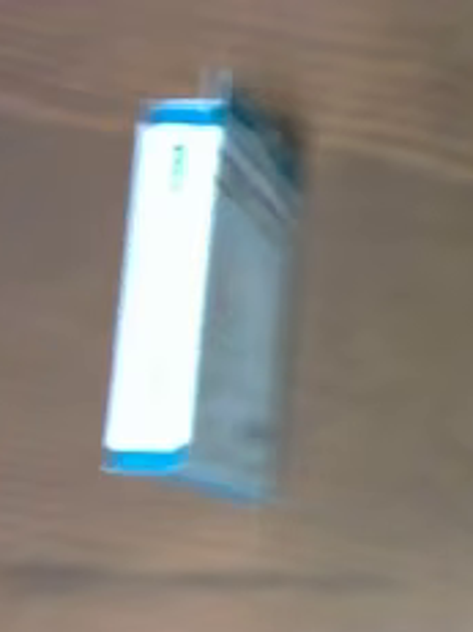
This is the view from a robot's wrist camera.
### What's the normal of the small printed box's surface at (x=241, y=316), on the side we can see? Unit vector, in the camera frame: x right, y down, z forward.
[0.91, 0.00, -0.41]

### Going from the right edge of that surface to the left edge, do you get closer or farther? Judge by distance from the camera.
closer

